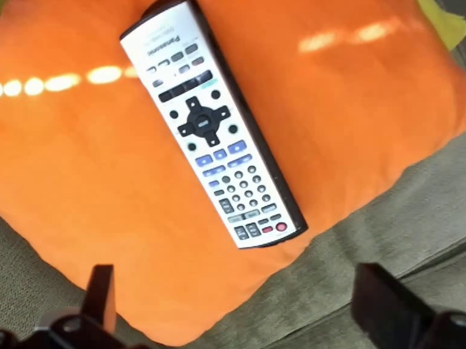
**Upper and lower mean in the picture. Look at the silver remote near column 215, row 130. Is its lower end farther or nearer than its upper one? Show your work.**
Ends: lower column 275, row 246; upper column 151, row 6
Axis, upper to lower (right, down, forward): x=0.43, y=0.82, z=0.38
Result: farther

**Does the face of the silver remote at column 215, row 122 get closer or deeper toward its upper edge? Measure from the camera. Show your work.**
Normal (right, down, forward): x=-0.03, y=0.44, z=-0.90
Result: closer

